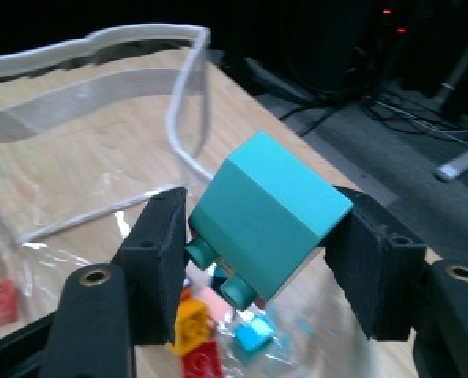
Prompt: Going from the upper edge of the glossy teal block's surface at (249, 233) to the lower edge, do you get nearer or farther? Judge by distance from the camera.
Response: Farther

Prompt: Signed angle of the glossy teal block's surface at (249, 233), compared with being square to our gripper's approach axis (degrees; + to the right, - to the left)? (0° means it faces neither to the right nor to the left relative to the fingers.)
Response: -30

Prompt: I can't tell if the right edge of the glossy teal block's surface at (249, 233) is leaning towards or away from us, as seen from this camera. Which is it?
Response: Towards us

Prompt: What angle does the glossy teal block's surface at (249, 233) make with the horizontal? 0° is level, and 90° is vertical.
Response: 62 degrees

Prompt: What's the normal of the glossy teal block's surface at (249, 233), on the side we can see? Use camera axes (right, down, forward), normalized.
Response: x=-0.49, y=0.14, z=-0.86

